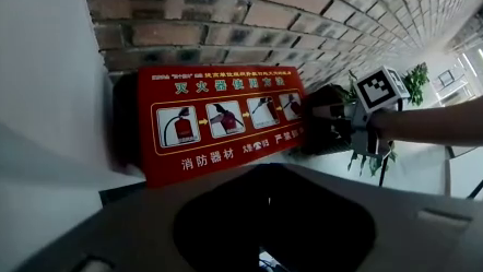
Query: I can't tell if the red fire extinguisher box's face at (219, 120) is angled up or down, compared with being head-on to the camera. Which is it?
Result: Up.
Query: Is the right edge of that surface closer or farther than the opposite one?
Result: Farther.
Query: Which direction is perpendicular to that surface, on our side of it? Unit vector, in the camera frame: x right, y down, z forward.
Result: [0.36, -0.19, -0.91]
